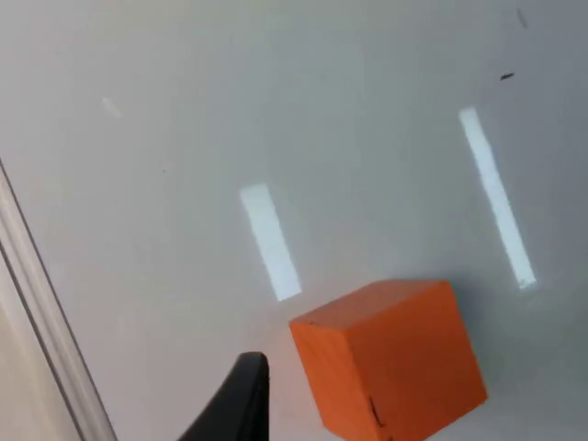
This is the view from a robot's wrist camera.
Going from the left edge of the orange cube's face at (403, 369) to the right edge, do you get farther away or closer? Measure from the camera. farther away
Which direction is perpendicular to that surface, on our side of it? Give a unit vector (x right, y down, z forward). [0.40, -0.19, -0.90]
